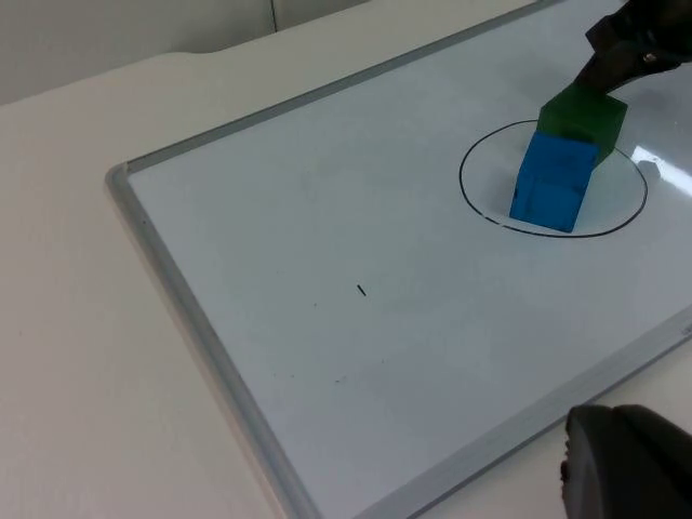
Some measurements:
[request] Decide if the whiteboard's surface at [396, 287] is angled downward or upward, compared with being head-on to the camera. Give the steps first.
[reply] Normal (right, down, forward): (-0.05, -0.66, -0.75)
Result: Upward
